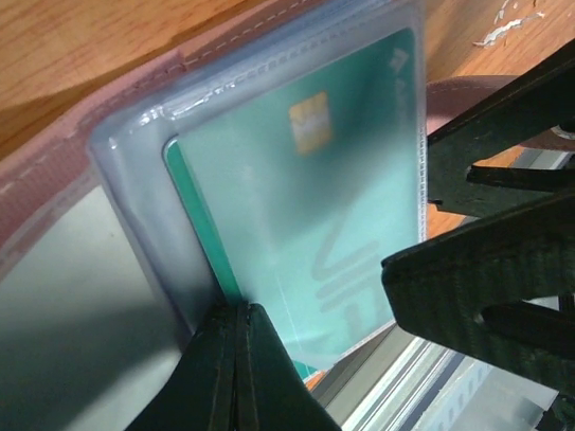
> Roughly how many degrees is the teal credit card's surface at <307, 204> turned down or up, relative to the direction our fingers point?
down by 2°
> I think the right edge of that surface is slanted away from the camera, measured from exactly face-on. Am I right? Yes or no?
yes
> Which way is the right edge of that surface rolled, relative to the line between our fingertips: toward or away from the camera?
away from the camera
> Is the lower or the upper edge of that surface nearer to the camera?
the upper edge
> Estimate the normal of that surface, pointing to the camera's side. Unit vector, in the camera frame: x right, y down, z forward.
(0.52, 0.49, -0.70)
